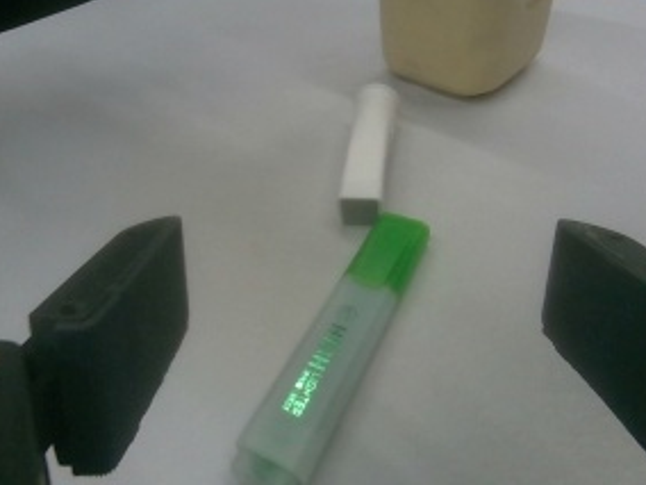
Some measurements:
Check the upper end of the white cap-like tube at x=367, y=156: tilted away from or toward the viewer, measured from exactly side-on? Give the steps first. Ends: upper x=381, y=84; lower x=354, y=225
Axis, lower to upper (right, down, forward): (0.18, -0.77, 0.61)
Result: Away
